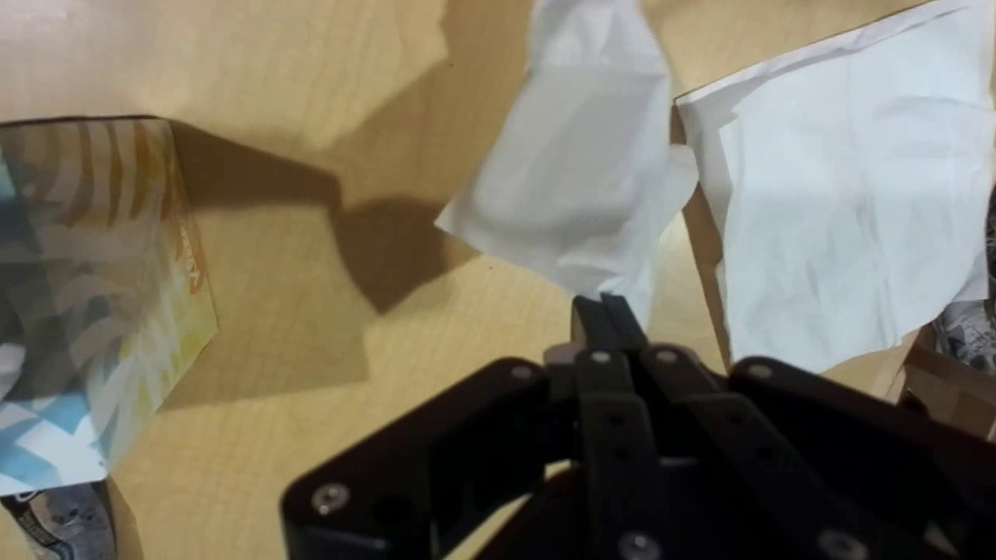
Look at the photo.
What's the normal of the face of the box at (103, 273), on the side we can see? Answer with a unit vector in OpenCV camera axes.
[0.98, -0.12, 0.15]
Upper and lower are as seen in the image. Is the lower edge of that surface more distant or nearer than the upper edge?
Nearer.
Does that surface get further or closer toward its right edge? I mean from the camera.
Further.
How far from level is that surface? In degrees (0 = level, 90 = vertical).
89°.
